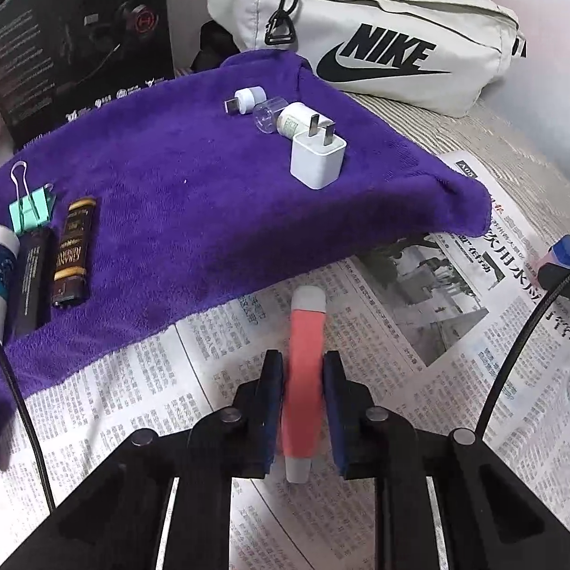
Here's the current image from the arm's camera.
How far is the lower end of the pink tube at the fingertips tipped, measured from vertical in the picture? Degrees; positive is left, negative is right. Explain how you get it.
Ends: lower (295, 483); upper (311, 285)
Result: 5
